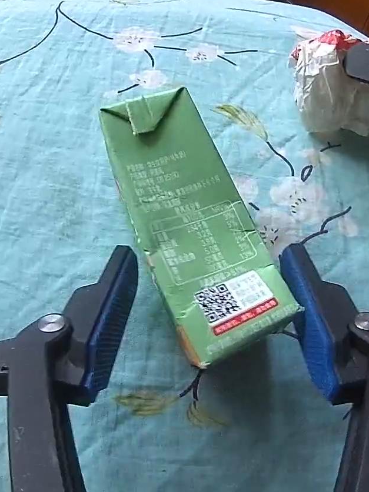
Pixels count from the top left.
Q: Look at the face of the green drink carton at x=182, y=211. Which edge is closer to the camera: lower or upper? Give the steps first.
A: Normal (right, down, forward): (0.00, -0.19, -0.98)
Result: Lower
